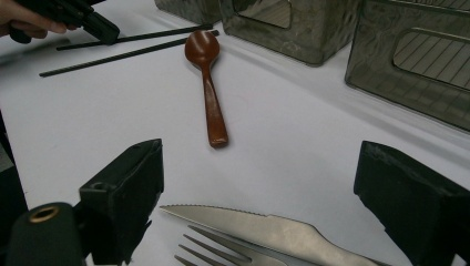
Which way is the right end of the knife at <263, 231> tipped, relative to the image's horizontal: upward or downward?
Down

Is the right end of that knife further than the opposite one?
No

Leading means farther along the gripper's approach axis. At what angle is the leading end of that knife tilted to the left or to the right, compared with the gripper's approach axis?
69 degrees left

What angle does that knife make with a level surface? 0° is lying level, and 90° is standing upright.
1 degree

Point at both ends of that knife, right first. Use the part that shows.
<385, 264> and <161, 203>

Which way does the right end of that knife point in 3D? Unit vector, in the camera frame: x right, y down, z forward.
x=0.94, y=0.14, z=-0.32

